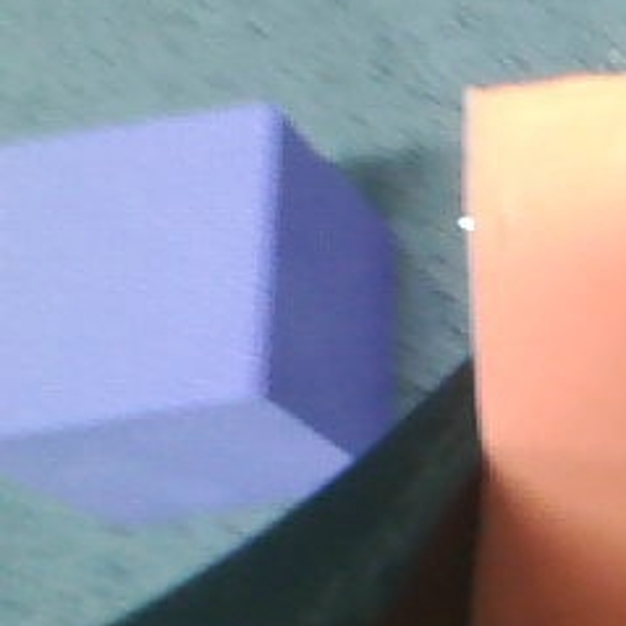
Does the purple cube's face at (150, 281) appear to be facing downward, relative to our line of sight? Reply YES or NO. NO
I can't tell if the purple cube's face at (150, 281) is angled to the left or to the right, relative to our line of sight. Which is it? Left.
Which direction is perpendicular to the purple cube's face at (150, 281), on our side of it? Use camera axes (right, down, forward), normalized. (-0.44, -0.34, -0.83)
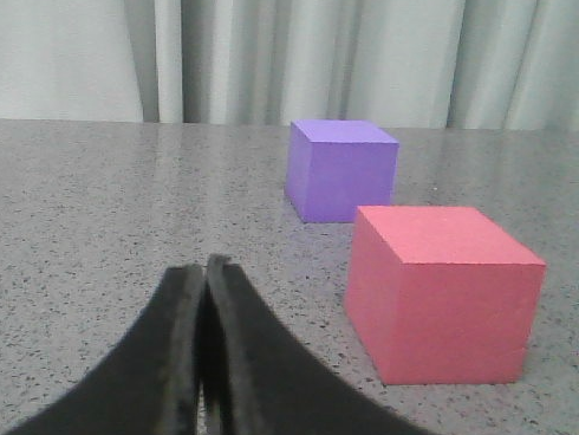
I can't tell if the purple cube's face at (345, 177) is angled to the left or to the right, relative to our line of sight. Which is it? Right.
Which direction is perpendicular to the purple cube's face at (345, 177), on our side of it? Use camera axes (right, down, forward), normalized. (0.21, 0.41, -0.89)
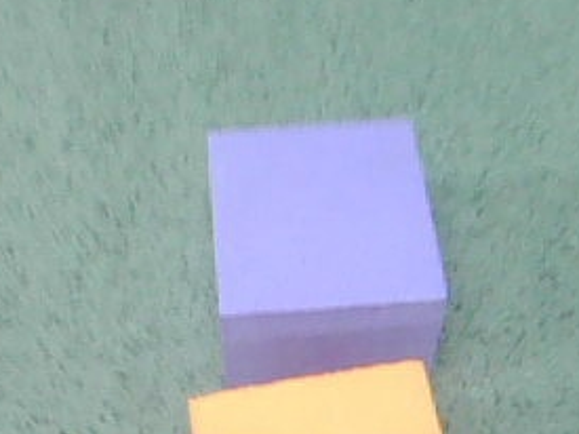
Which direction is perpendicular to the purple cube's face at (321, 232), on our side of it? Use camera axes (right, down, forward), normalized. (-0.01, -0.55, -0.84)
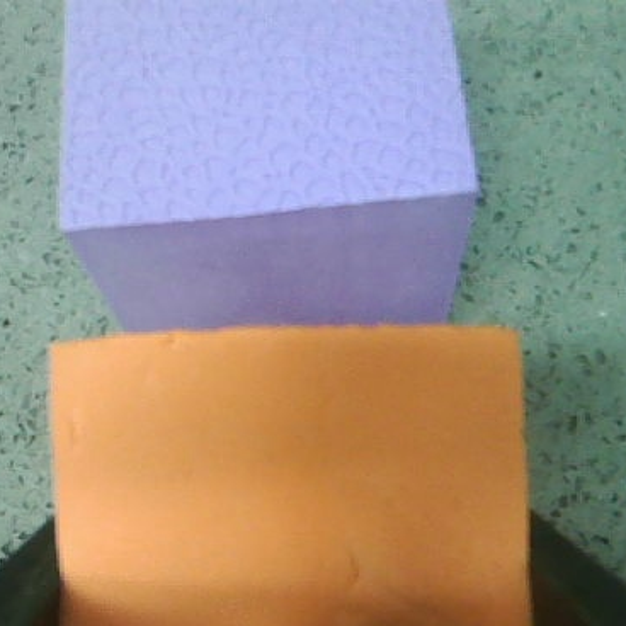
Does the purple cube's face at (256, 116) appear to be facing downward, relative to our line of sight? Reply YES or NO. NO
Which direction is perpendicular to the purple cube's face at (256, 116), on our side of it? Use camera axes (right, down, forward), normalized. (-0.07, -0.42, -0.90)
